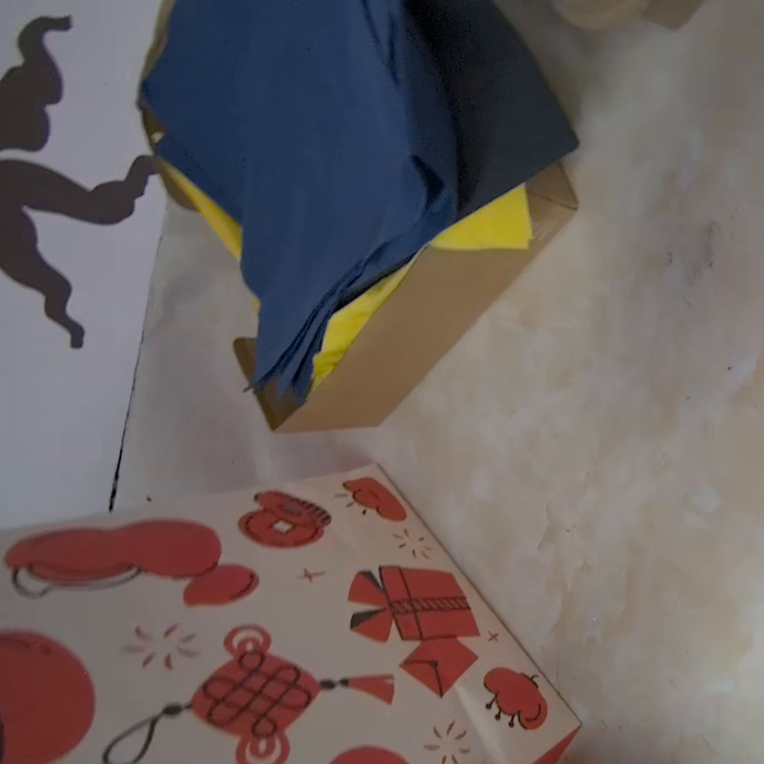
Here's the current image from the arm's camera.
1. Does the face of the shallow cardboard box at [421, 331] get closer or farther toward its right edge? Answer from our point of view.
Farther.
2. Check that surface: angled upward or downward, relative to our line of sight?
Downward.
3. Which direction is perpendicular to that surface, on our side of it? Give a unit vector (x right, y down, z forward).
(0.35, 0.85, -0.40)
